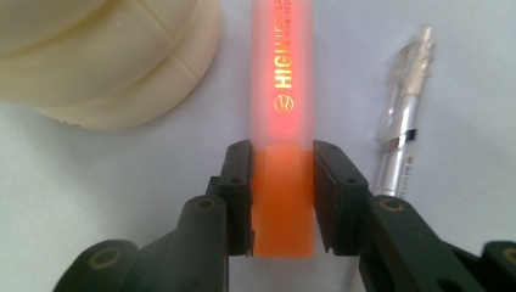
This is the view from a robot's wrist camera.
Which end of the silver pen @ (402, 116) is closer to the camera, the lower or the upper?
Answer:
lower
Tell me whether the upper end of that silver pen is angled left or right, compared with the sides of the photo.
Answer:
right
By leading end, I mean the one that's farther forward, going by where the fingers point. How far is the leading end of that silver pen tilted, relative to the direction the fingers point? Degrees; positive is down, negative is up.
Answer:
-63
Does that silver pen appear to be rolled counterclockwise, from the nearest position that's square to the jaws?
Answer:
no
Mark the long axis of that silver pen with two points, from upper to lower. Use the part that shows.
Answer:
(418, 27) and (387, 196)
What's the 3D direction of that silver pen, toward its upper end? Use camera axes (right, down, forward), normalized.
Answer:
[0.26, -0.95, 0.15]
